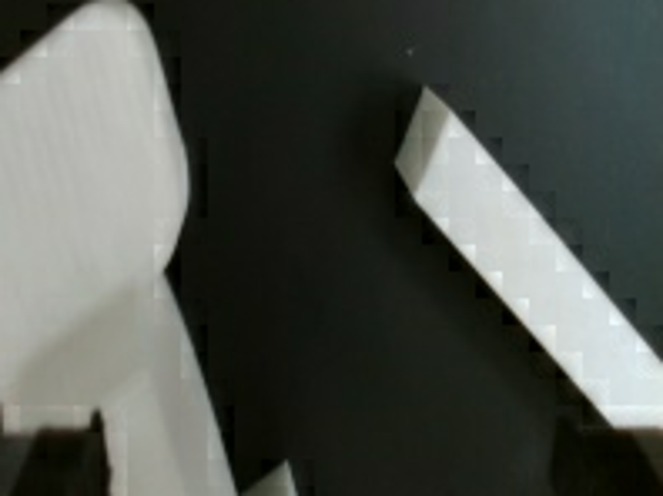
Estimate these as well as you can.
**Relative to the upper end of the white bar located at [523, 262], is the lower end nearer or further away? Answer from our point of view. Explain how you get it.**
Ends: lower [661, 422]; upper [408, 130]
Axis, upper to lower (right, down, forward): (0.82, 0.49, 0.28)
Result: Further away

